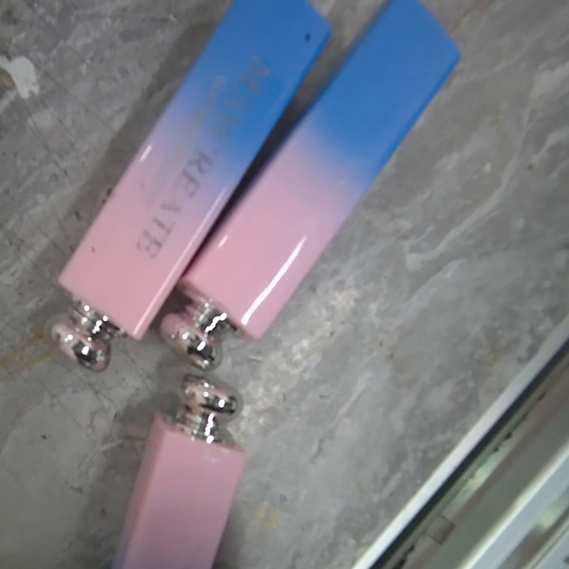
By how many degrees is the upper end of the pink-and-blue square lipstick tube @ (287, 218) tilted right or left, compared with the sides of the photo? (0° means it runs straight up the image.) 38 degrees right
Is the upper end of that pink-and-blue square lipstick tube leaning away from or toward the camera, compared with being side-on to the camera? away
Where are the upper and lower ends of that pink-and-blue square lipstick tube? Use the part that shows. (441, 20) and (181, 354)
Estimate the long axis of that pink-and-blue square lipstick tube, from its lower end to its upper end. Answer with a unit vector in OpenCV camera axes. [0.61, -0.75, 0.27]
